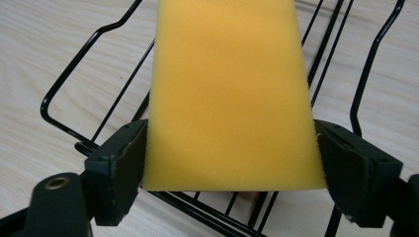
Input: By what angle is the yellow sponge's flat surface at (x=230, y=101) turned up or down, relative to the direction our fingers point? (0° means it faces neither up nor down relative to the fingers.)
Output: 28 deg up
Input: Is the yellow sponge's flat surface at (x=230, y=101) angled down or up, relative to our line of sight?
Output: up
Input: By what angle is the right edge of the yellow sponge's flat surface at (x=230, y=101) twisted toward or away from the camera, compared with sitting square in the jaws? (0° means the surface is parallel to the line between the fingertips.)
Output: 1 deg toward
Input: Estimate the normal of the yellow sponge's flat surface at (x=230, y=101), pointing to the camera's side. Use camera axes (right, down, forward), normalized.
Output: x=0.00, y=-0.19, z=-0.98
